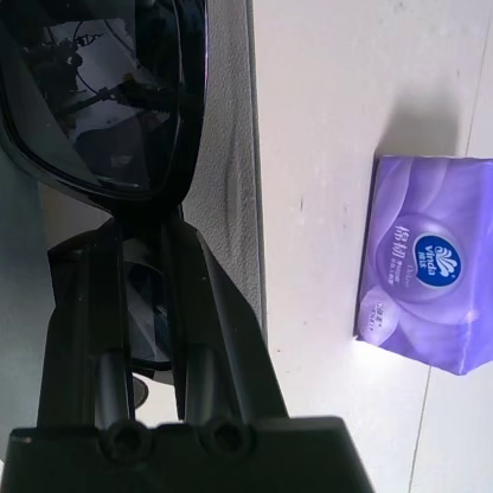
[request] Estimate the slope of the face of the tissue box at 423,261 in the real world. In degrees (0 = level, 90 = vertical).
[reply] 90 deg
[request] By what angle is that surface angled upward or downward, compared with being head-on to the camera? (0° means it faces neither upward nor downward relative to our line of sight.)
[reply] down by 2 deg
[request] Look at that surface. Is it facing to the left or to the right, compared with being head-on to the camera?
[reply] left
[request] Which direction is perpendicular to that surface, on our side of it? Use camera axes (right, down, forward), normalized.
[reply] (-0.65, 0.01, -0.76)
